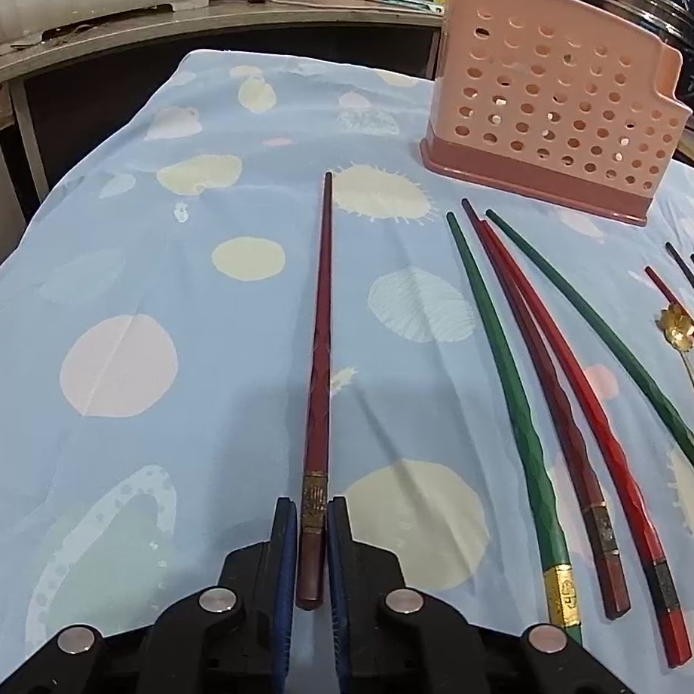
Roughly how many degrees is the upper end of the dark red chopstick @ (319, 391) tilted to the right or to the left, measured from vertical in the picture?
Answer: right by 3 degrees
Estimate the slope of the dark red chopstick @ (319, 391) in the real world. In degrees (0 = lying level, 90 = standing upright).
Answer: 0 degrees
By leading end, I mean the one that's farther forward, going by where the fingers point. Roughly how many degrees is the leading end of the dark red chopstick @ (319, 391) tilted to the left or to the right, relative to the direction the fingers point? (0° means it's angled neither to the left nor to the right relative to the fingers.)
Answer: right by 4 degrees
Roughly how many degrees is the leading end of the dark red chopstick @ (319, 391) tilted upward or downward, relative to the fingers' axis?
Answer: up by 36 degrees
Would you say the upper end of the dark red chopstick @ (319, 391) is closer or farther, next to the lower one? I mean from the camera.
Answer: farther
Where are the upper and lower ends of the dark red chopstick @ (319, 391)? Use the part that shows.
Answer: (328, 172) and (308, 610)
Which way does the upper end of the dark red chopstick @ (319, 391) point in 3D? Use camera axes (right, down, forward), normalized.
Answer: [0.00, -0.72, 0.69]
